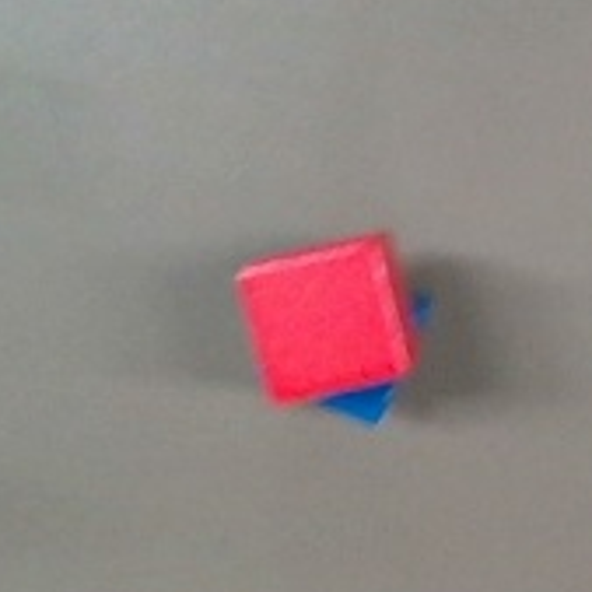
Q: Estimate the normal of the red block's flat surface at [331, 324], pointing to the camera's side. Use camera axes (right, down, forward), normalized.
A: x=-0.25, y=0.21, z=-0.94
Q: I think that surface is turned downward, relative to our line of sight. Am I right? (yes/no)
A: yes
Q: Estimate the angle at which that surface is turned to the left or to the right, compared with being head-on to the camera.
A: to the left by 14 degrees
